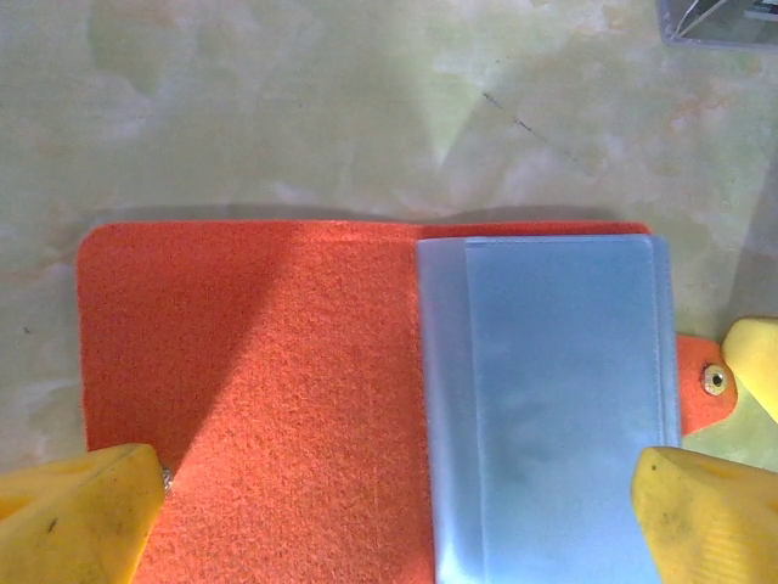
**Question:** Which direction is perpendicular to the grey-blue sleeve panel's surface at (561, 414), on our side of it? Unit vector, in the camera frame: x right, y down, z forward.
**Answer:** x=0.22, y=-0.05, z=-0.97

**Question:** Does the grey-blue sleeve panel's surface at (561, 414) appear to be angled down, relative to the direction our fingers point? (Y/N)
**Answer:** N

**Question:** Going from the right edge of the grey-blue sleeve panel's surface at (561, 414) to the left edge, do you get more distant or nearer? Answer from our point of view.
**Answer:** Nearer.

